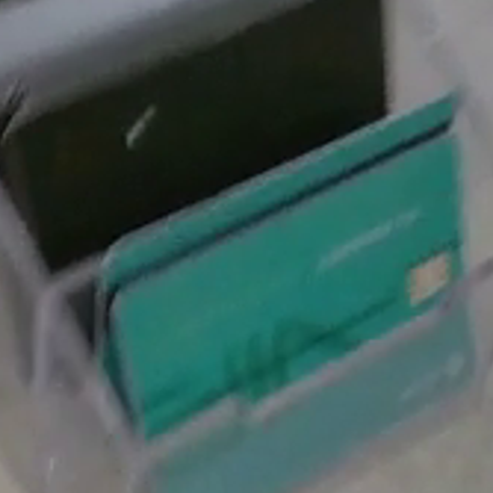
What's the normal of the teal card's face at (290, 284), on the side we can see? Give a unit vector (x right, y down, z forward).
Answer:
x=0.64, y=0.14, z=-0.75
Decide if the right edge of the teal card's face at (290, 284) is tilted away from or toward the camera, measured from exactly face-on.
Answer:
away from the camera
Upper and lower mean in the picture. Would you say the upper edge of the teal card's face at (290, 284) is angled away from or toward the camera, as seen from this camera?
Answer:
toward the camera
